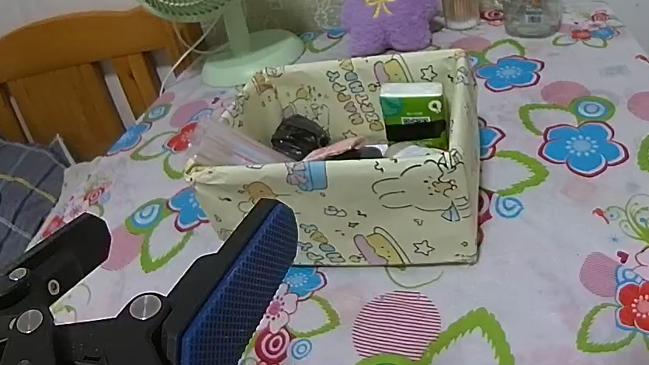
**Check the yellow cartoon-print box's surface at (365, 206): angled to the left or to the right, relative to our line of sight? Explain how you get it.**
Normal (right, down, forward): (-0.23, 0.65, -0.72)
Result: left

